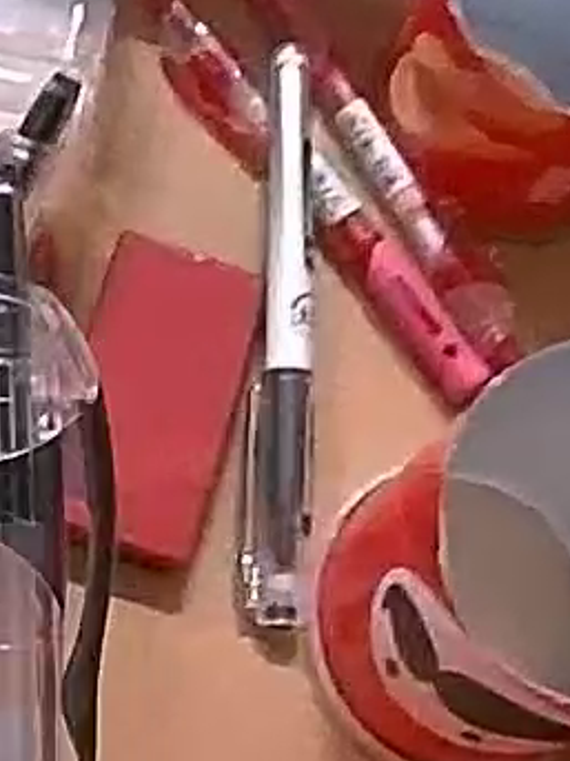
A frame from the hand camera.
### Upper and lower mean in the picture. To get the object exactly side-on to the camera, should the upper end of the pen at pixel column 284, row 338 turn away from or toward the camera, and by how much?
Turn it 19° toward the camera

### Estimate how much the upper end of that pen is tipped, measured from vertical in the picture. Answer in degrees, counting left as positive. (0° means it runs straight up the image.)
-2

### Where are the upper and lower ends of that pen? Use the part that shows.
column 289, row 41 and column 268, row 636

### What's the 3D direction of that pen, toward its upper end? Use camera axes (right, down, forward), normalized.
(0.04, -0.96, 0.29)

